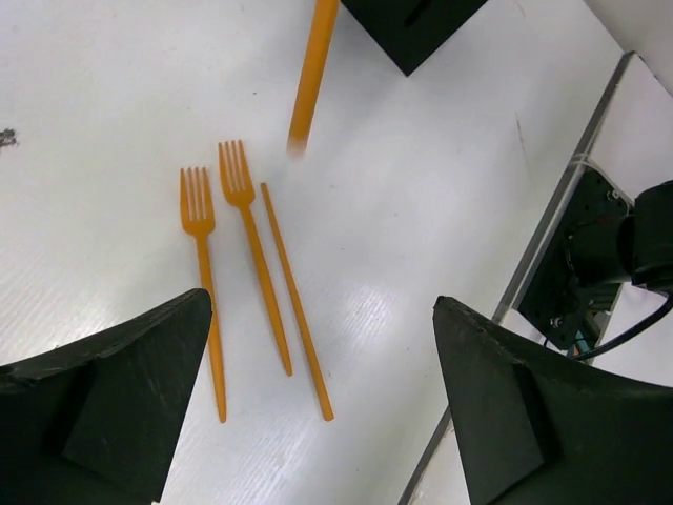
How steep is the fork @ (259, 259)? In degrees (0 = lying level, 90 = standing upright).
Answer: 1°
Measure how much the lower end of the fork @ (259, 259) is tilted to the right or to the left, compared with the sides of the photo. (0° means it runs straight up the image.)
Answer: 16° to the right
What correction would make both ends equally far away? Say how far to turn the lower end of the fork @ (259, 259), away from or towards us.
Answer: turn it 4° away from us
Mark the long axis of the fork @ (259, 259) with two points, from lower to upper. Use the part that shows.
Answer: (291, 375) and (226, 142)
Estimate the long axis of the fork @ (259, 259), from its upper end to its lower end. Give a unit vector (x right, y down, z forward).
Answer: (0.28, 0.96, -0.04)
